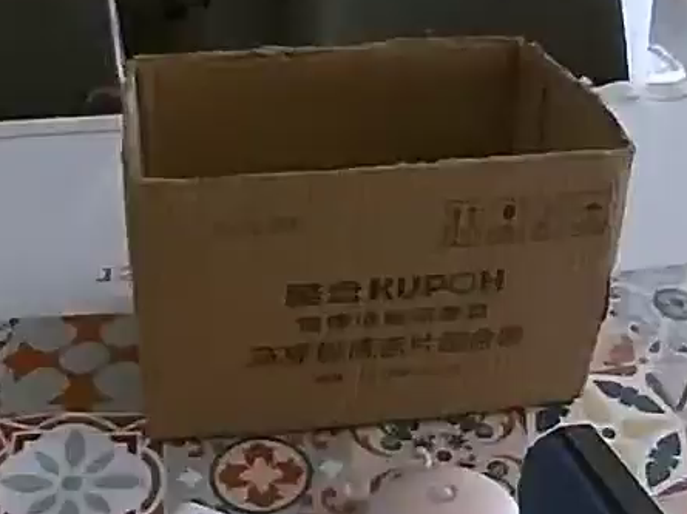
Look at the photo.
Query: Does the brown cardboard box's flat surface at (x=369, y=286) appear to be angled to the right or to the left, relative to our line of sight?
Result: to the right
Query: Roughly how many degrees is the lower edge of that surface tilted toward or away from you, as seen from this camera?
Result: away from me by 36°
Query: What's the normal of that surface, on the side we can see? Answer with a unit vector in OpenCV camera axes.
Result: [0.15, 0.55, -0.82]
